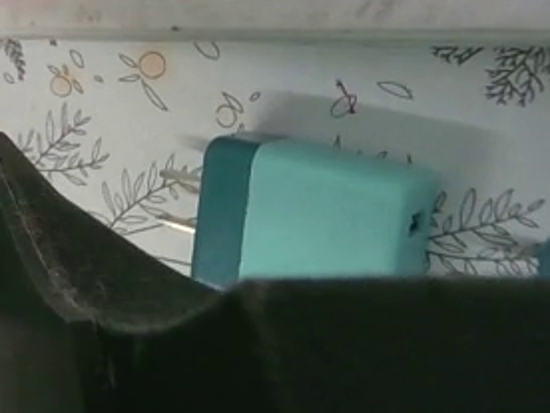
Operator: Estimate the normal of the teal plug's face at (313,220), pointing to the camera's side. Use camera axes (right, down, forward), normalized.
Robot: (-0.32, 0.14, -0.94)
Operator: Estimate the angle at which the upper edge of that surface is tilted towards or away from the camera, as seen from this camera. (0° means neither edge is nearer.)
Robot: towards by 9°
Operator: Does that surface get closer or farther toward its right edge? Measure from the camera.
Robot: closer
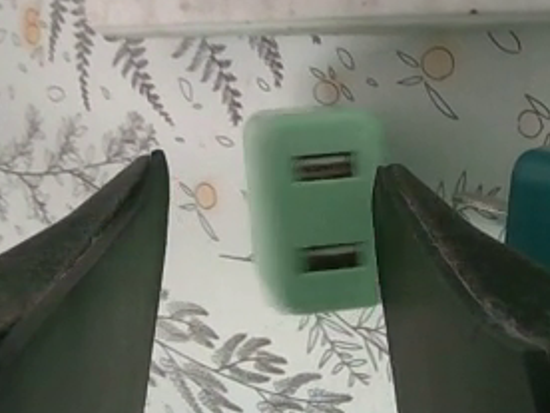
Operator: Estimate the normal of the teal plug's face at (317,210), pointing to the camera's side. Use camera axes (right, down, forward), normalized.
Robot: (0.04, 0.14, -0.99)
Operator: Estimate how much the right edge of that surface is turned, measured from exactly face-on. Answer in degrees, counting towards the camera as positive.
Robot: -6
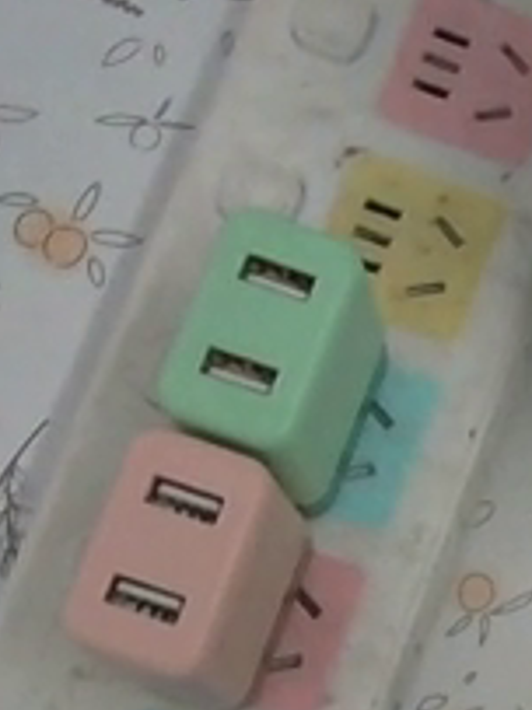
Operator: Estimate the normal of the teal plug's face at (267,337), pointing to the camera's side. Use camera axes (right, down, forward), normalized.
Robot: (-0.16, -0.38, -0.91)
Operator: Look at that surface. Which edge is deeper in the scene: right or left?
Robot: left
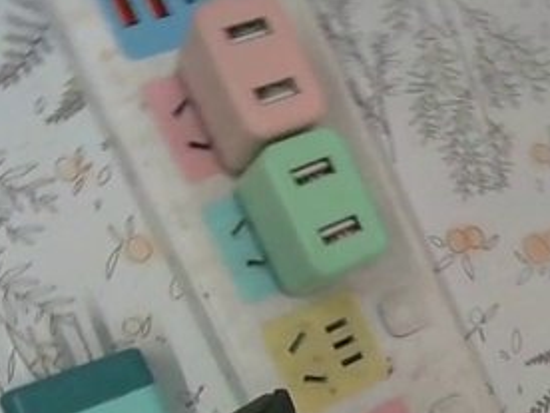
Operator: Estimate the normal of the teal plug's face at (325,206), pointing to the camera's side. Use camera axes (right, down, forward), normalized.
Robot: (0.22, -0.21, -0.95)
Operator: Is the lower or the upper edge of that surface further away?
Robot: upper
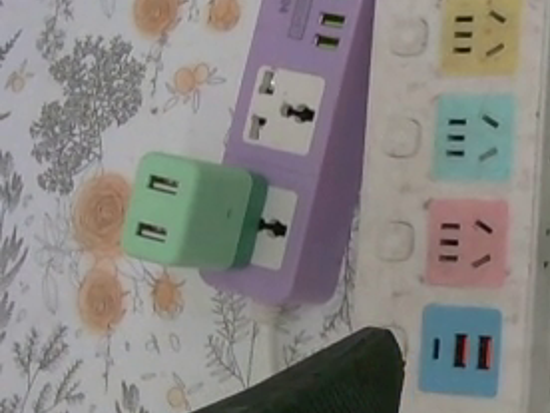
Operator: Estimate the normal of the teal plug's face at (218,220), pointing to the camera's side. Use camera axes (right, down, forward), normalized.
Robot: (0.81, 0.21, -0.54)
